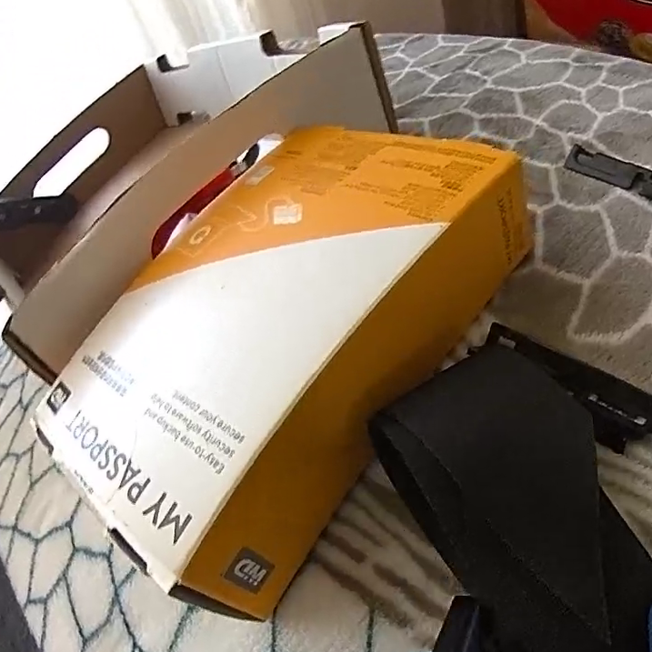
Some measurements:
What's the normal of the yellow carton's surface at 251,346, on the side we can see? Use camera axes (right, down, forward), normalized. [-0.37, -0.64, -0.67]
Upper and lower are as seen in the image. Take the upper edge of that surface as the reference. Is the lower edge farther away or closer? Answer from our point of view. Closer
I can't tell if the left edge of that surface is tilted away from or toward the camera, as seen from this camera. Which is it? Away
